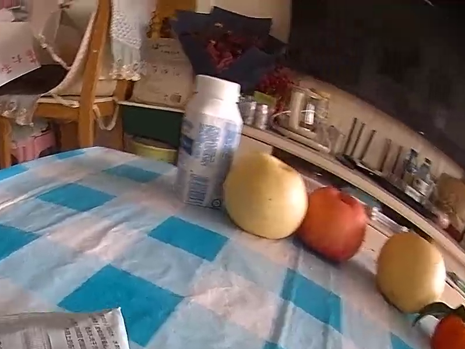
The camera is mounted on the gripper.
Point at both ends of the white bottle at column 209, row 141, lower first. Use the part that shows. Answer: column 195, row 206 and column 220, row 78
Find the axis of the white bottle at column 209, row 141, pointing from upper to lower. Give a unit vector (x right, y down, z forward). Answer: x=-0.28, y=0.95, z=0.16
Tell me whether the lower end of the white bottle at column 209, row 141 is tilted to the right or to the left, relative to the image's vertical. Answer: left
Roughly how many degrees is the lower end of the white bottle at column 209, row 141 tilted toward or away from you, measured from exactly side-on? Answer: 6 degrees away
